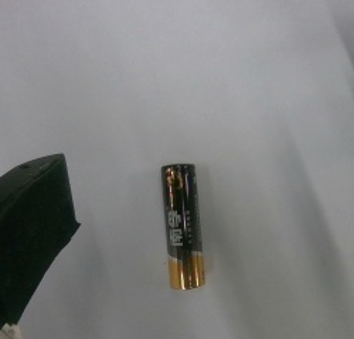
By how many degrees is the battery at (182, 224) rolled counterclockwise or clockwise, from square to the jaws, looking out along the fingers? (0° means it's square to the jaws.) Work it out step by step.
Ends: upper (176, 164); lower (187, 289)
Axis, lower to upper (right, down, forward): [-0.09, -0.99, 0.06]
Fingers: [0.07, -0.31, 0.95]
Result: 6° counterclockwise
